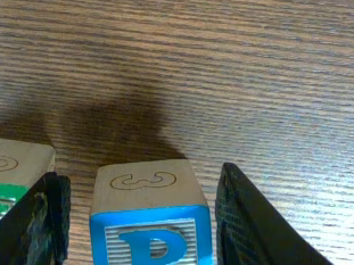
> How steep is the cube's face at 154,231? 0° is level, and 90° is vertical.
3 deg
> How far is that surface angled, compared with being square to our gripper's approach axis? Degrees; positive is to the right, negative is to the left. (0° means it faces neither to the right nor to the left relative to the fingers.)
-2
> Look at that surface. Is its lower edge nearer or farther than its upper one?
farther
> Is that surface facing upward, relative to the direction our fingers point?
yes
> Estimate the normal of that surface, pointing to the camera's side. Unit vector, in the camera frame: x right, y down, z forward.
[0.10, 0.24, -0.97]
